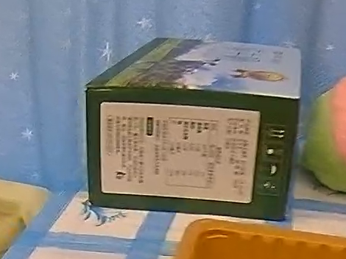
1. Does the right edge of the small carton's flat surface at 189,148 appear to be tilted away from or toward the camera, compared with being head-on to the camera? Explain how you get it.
Normal (right, down, forward): (-0.20, 0.28, -0.94)
Result: toward the camera
